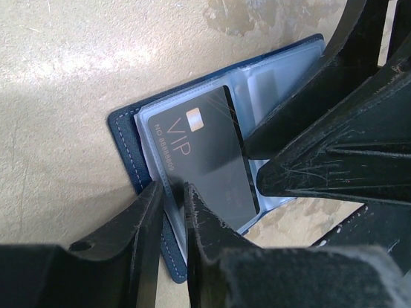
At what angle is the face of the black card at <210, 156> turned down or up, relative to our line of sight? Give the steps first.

Normal (right, down, forward): [0.56, 0.10, -0.82]
Result: 8 degrees down.

